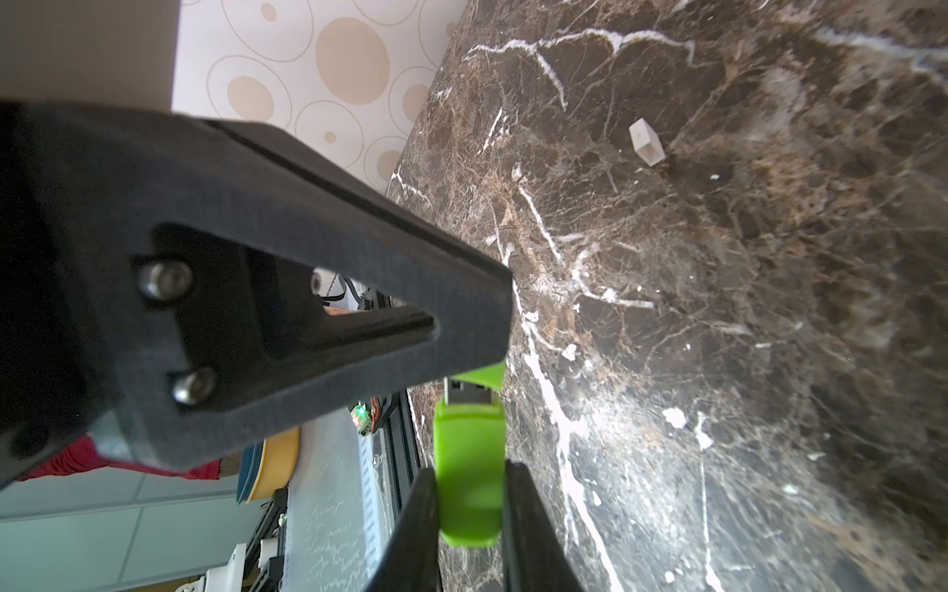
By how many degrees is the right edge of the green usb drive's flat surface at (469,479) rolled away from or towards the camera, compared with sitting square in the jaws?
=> Away by 2 degrees.
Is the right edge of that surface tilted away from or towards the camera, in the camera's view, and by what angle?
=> Away by 2 degrees.
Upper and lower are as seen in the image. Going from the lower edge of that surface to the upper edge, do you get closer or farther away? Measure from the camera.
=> Closer.
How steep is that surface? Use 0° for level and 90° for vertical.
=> 59 degrees.
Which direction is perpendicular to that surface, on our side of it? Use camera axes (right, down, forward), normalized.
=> [0.04, 0.10, -0.99]
